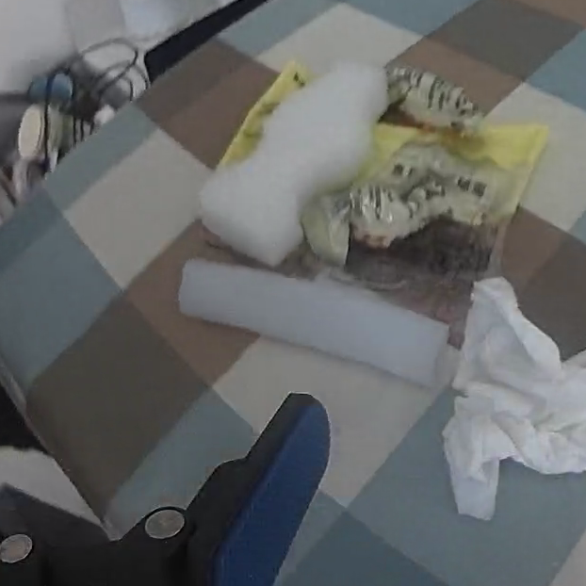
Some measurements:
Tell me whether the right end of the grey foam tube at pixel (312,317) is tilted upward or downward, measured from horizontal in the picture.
Down
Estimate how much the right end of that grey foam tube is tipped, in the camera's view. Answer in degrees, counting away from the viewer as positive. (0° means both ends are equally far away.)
-24
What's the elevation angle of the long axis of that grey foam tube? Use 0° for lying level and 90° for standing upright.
0 degrees
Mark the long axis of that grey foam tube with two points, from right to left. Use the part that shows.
(445,353) and (182,276)
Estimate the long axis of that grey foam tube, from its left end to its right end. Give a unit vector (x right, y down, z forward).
x=0.87, y=0.24, z=-0.43
